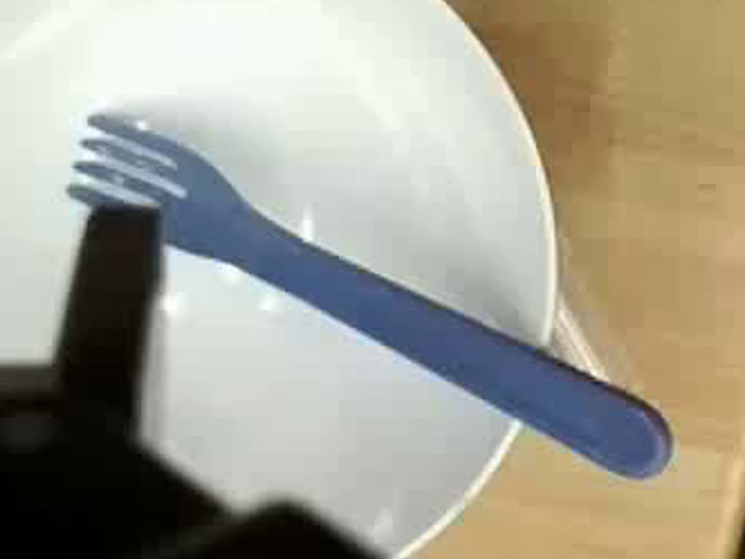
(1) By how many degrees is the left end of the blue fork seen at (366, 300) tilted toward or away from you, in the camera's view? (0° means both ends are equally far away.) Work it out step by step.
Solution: Ends: left (77, 140); right (665, 465)
Axis, right to left (right, down, forward): x=-0.78, y=-0.42, z=0.46
Result: Away by 28°
